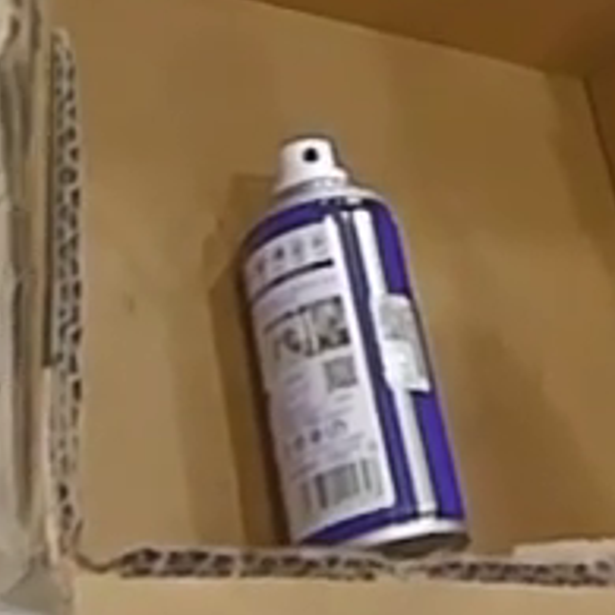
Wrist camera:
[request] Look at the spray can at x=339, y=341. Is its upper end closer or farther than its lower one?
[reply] farther
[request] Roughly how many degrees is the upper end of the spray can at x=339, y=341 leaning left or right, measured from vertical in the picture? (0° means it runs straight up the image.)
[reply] 12 degrees left
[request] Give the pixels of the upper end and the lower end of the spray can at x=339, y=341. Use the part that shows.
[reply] x=296, y=139 and x=385, y=559
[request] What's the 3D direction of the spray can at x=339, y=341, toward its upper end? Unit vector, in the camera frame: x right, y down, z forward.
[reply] (-0.20, -0.92, 0.34)
